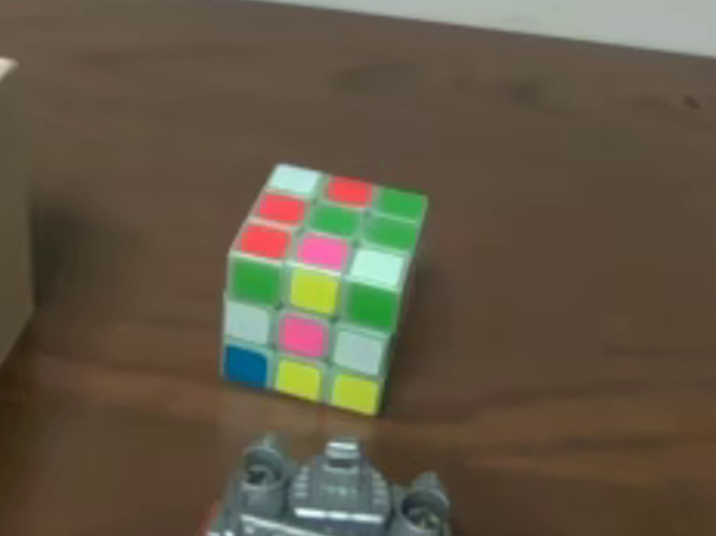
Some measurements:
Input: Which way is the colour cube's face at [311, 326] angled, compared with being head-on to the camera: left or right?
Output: Left.
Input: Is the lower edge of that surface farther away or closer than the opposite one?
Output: Farther away.
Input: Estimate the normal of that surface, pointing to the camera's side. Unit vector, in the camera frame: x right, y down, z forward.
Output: (-0.22, 0.60, -0.77)
